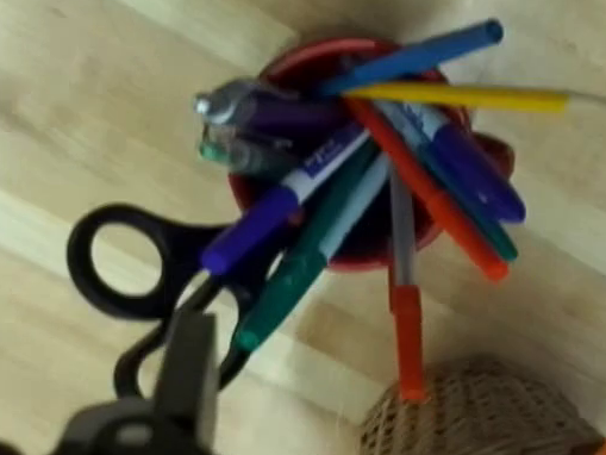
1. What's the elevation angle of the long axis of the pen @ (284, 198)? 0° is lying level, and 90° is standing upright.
47°
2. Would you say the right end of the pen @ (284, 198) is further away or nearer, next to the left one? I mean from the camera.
further away
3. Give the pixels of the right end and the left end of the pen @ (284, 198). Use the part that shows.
(362, 125) and (207, 270)
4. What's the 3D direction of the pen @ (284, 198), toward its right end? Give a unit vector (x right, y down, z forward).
[0.58, -0.57, 0.59]
